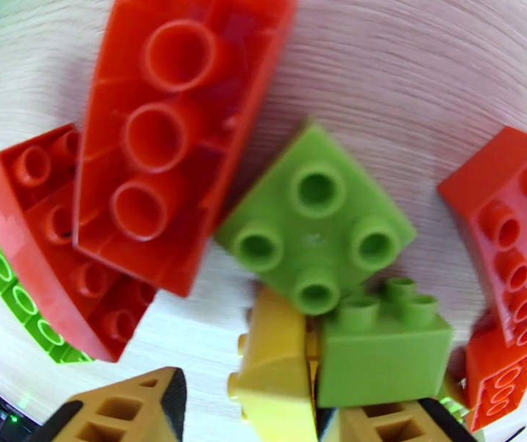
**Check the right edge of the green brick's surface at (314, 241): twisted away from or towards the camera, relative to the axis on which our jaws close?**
towards

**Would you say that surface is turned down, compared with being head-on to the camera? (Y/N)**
Y

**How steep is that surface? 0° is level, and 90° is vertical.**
2 degrees

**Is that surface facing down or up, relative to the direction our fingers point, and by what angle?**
up by 2 degrees

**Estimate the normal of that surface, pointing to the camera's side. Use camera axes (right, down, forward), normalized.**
(-0.10, 0.40, -0.91)

